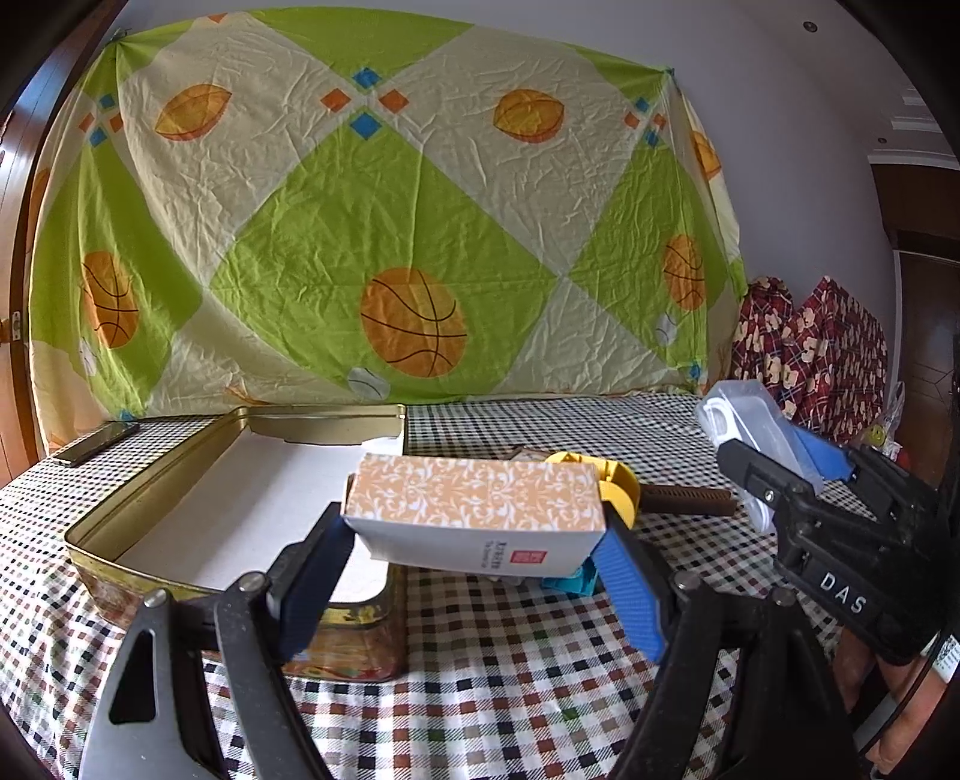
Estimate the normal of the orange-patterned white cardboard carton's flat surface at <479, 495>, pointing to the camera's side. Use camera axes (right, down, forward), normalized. [0.04, -0.74, -0.67]
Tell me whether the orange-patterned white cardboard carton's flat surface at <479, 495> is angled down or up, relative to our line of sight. up
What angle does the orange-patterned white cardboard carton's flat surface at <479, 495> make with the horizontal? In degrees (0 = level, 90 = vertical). 30 degrees
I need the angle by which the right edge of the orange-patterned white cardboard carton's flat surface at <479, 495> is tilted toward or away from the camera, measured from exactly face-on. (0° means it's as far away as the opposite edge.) 3 degrees away from the camera
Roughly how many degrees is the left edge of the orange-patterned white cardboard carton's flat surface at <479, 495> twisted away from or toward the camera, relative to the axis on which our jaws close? 0 degrees
